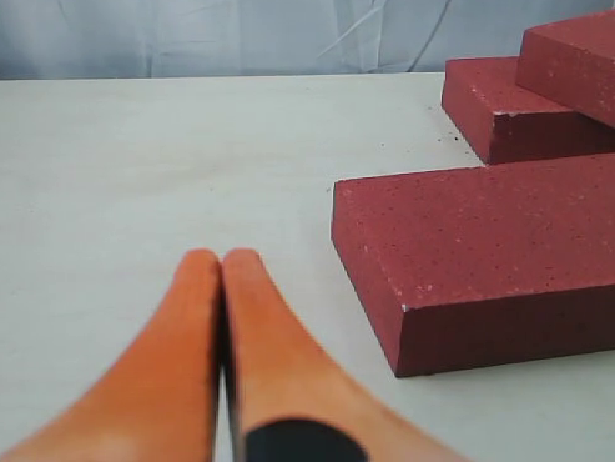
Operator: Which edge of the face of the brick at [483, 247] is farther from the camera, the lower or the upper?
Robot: Upper.
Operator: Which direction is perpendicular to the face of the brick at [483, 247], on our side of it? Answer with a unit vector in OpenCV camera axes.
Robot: [0.04, -0.80, -0.60]
